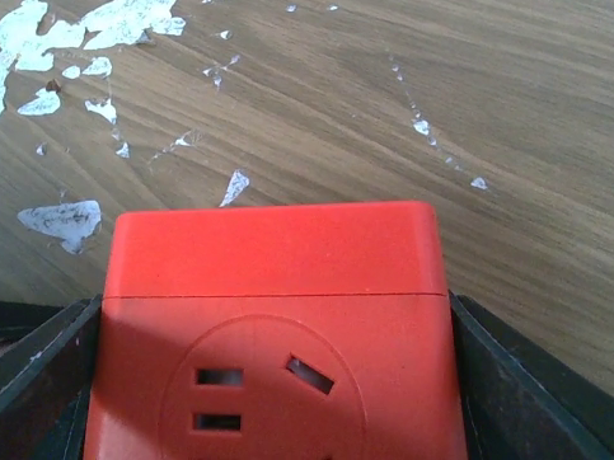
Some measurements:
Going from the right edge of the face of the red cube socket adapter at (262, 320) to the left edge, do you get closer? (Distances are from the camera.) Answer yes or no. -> No.
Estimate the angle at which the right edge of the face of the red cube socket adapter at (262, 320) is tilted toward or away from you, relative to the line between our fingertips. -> 8 deg toward me.
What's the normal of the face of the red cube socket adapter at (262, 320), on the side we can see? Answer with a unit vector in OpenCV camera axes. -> (-0.07, -0.28, -0.96)
